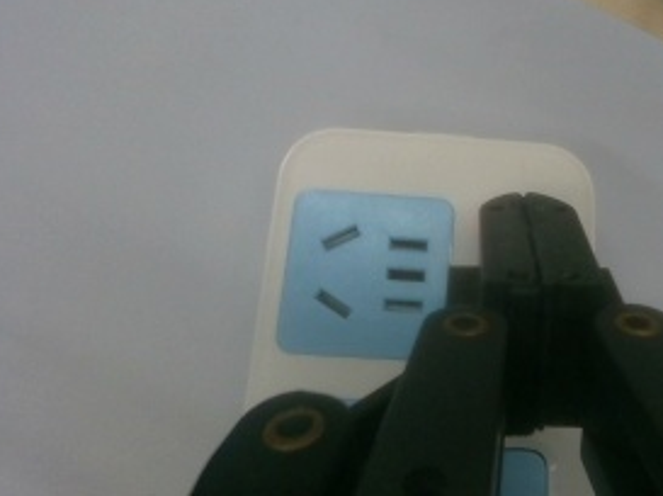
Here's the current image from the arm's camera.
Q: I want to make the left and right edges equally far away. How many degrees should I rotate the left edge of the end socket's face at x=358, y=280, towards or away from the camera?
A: turn it towards the camera by 8°
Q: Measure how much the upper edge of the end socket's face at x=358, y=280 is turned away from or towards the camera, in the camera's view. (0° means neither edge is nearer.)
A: away from the camera by 6°
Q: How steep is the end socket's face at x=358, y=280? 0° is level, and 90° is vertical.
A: 0°
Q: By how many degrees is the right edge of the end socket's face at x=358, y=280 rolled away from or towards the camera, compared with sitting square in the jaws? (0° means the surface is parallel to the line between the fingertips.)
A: away from the camera by 4°
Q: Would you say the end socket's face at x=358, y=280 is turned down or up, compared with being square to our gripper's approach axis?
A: up
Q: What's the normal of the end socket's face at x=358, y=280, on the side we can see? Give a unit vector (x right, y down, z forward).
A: [-0.19, -0.16, -0.97]
